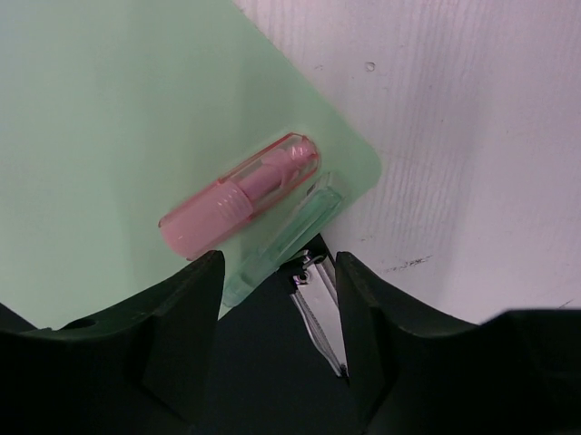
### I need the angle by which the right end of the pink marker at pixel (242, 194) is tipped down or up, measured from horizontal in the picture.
36° up.

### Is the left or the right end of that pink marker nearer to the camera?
The right end.

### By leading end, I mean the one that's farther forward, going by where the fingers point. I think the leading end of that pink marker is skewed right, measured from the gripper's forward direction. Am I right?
Yes.

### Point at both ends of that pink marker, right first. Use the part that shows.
(312, 142) and (170, 247)

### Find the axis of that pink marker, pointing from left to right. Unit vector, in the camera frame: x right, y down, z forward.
(0.80, -0.55, -0.24)

